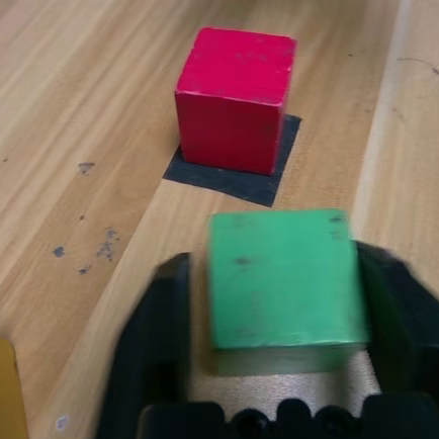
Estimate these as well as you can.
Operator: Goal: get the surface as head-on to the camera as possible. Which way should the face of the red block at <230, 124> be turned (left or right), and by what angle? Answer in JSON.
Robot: {"turn": "right", "degrees": 15}
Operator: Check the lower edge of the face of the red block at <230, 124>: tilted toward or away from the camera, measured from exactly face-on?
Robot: away
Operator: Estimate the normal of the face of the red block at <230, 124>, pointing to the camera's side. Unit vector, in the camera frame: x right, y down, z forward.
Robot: [-0.21, 0.80, -0.57]
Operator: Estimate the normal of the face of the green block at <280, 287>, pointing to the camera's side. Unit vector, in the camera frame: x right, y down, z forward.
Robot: [-0.01, -0.52, -0.85]
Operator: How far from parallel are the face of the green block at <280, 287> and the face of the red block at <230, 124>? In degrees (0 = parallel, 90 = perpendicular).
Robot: 86°
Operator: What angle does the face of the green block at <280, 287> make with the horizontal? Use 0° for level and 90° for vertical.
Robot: 1°
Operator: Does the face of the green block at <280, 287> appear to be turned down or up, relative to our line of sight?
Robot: up
